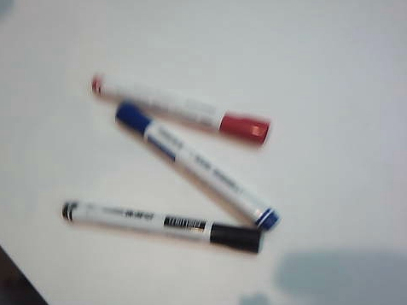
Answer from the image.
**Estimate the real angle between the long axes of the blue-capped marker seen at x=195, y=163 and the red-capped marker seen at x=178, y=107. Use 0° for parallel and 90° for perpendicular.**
16 deg

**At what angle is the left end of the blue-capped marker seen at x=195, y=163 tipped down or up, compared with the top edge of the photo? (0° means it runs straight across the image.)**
up by 37 deg

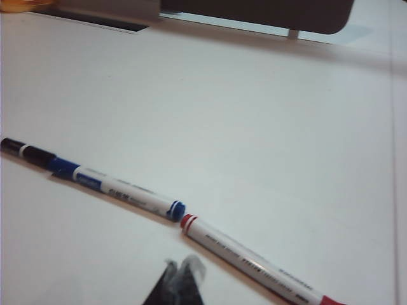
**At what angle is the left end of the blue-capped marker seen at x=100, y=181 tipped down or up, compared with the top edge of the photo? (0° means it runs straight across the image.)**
up by 21 deg

